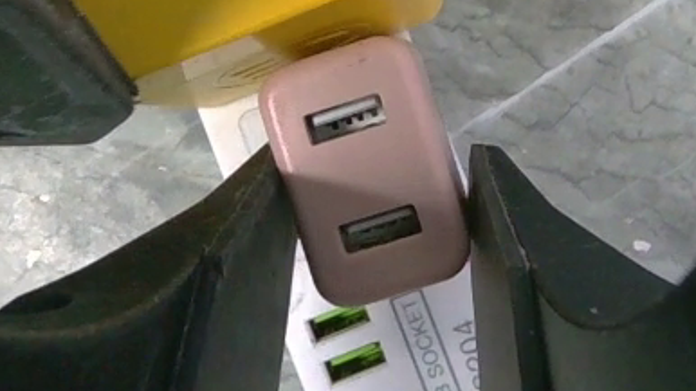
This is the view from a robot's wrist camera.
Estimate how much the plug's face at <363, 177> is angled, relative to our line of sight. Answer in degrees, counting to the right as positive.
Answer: -5
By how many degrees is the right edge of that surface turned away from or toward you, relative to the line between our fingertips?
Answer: 0°
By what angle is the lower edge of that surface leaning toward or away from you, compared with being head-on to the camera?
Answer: away by 9°
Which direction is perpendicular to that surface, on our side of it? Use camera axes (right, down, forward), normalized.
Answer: [-0.10, 0.17, -0.98]
